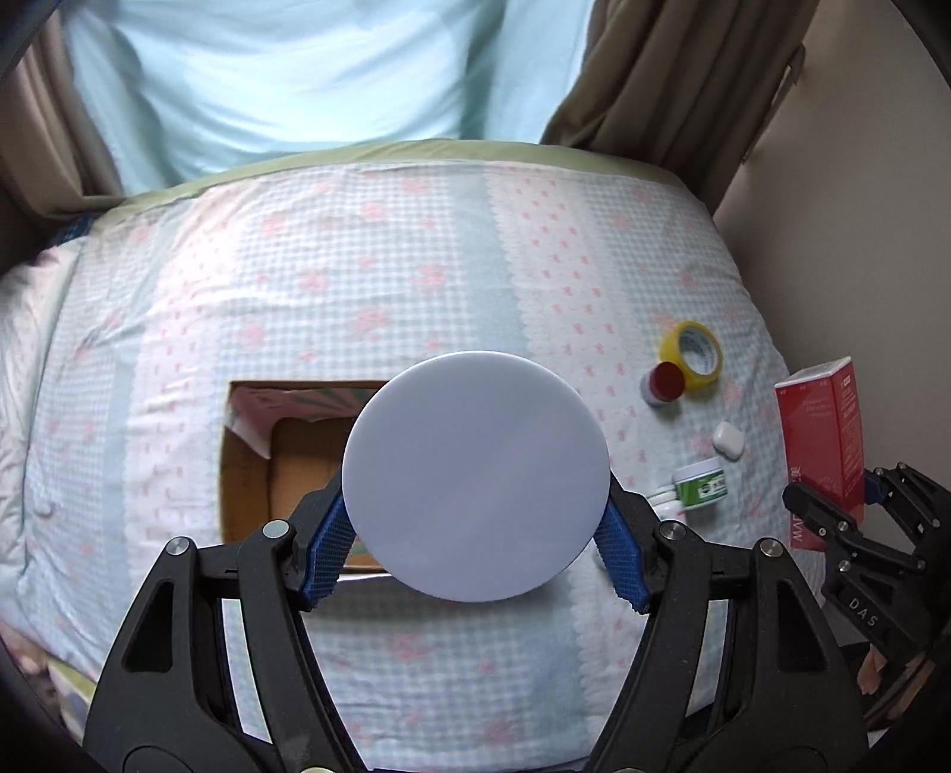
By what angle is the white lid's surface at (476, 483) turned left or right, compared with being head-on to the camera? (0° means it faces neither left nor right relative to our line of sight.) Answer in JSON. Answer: {"direction": "right", "degrees": 3}
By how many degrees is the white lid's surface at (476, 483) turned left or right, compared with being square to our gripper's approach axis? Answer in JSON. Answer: {"direction": "right", "degrees": 2}
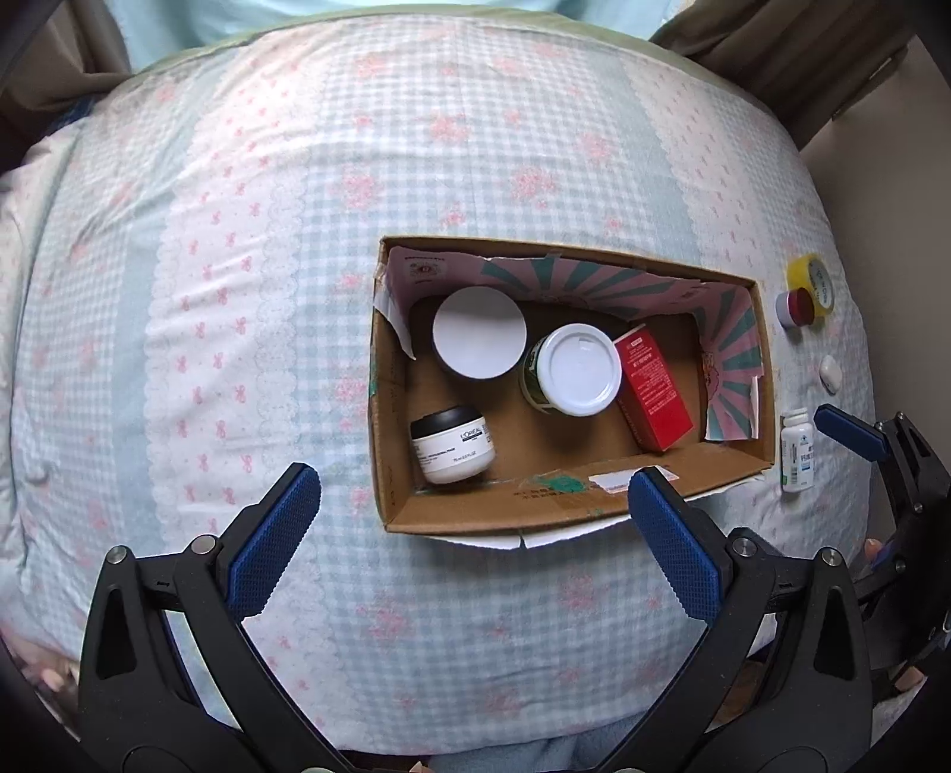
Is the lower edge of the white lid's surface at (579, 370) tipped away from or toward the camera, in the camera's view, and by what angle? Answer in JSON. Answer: {"direction": "toward", "degrees": 7}
